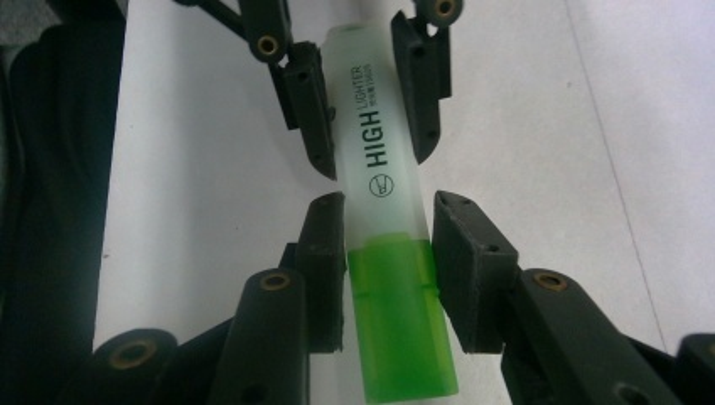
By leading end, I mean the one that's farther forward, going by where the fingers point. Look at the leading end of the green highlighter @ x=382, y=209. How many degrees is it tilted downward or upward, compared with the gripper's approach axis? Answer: 54 degrees up.
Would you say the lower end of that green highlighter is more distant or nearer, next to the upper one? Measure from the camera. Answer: Nearer.
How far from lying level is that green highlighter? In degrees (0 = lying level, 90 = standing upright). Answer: 3 degrees.
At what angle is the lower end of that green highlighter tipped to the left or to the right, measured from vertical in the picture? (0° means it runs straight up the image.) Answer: 9 degrees right.
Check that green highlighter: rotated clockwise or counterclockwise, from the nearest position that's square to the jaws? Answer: CCW.
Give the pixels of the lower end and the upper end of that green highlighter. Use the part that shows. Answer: x=413, y=399 and x=352, y=24
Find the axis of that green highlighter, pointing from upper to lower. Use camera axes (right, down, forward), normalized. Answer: [0.13, 0.94, -0.31]
